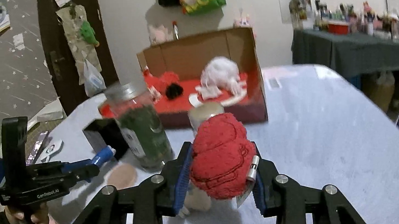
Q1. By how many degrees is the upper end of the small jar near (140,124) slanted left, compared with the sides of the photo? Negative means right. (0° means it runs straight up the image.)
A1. 23

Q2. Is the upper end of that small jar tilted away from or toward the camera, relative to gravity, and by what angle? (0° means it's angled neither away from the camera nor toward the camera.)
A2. 5° away.

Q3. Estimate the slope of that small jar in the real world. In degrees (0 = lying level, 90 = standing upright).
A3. 85°.

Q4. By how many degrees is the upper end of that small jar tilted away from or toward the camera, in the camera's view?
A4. 23° toward.

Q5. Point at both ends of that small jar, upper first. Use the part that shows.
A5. (123,80) and (160,167)

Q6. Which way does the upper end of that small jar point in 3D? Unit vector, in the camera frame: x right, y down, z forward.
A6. (-0.24, -0.88, -0.40)

